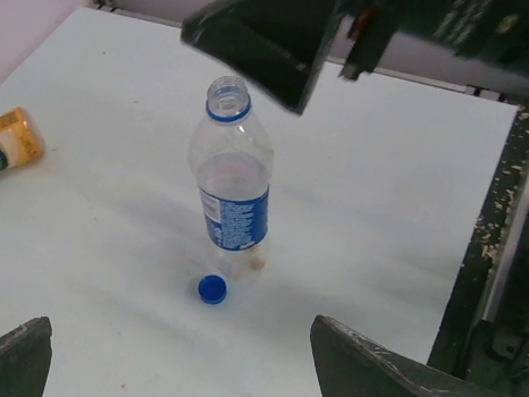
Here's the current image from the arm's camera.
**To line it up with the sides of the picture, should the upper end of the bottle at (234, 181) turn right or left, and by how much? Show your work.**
Ends: upper (226, 76); lower (240, 279)
Result: turn it 4° right

